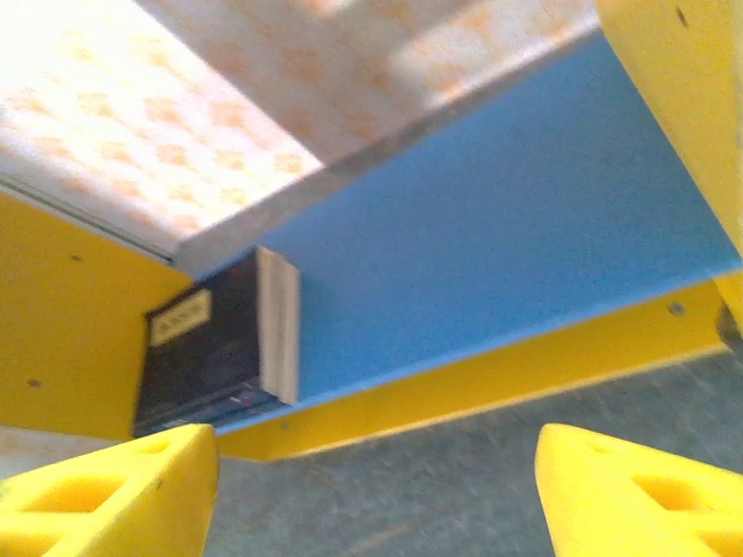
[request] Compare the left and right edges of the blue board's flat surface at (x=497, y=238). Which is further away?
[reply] the left edge
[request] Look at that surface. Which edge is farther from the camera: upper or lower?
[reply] the upper edge
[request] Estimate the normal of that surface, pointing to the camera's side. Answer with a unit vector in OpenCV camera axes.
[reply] x=-0.59, y=-0.39, z=-0.70
